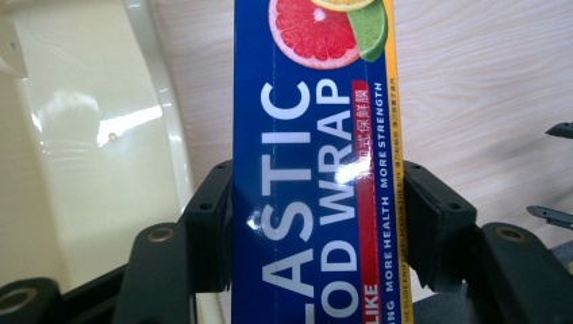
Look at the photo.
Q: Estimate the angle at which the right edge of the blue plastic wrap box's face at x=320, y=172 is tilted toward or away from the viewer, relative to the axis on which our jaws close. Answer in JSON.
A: {"direction": "away", "degrees": 3}
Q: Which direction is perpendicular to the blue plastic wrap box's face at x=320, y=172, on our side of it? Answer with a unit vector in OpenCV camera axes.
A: x=0.05, y=-0.14, z=-0.99
